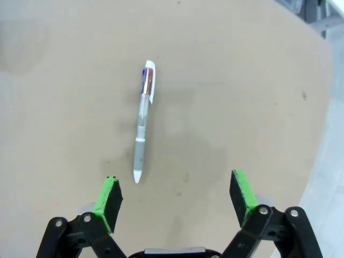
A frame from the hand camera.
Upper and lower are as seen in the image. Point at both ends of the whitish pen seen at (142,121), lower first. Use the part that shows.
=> (136,183) and (151,60)
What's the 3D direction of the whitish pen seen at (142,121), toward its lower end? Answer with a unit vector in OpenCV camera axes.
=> [-0.13, 0.99, 0.06]
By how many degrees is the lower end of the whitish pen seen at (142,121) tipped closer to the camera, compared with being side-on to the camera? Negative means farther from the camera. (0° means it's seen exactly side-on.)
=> -2
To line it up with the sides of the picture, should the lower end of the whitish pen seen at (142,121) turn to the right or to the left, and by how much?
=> Turn it 7 degrees right
